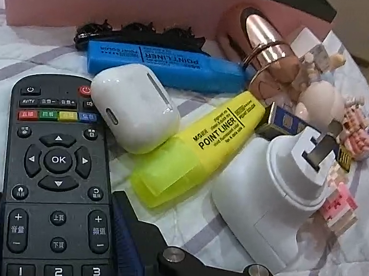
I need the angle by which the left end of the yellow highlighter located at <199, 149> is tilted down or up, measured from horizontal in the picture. 38° down.
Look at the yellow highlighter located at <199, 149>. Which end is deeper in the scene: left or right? The right end.
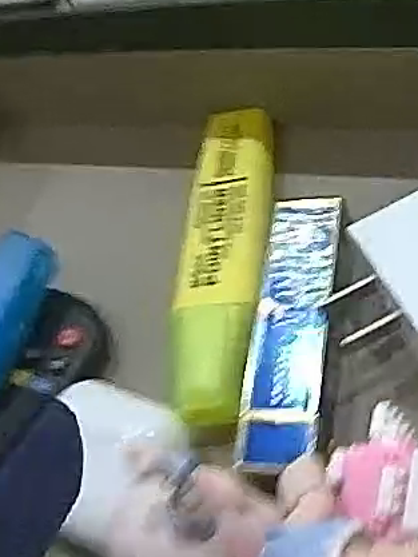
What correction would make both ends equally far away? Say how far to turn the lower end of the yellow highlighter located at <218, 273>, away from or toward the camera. Turn it 34° away from the camera.
